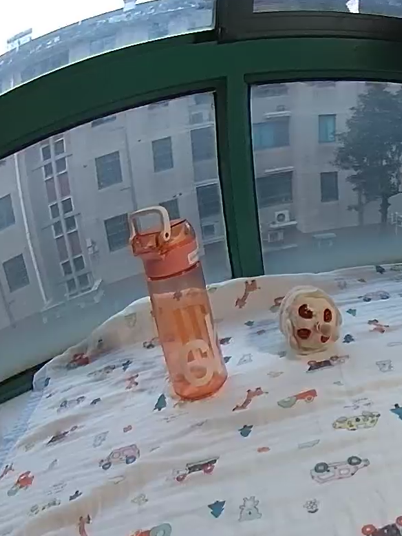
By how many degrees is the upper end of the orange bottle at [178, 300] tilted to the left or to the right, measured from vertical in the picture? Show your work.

Ends: upper [160, 202]; lower [204, 397]
Result: to the left by 13°

